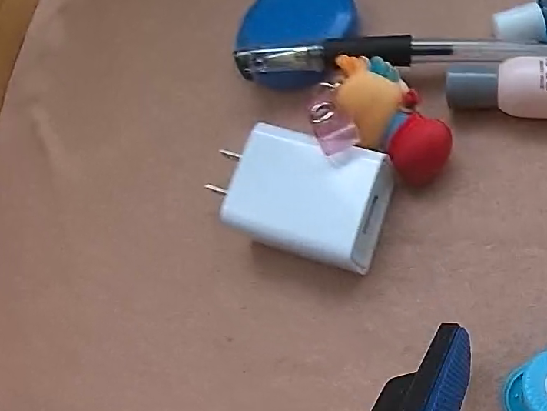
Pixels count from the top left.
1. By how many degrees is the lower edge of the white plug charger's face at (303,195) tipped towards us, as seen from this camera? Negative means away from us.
16
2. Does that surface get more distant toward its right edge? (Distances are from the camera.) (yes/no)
No.
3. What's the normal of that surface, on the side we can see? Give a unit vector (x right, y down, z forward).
x=-0.44, y=-0.24, z=-0.87
